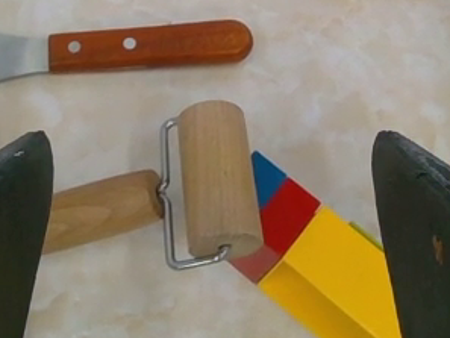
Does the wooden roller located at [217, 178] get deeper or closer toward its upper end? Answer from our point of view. Deeper.
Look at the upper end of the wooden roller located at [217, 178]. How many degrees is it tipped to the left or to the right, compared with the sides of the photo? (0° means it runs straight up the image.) 7° to the left.
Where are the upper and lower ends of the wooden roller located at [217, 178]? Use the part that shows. [207, 101] and [228, 257]
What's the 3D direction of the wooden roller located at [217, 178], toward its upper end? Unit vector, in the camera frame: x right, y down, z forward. (-0.13, -0.89, 0.44)
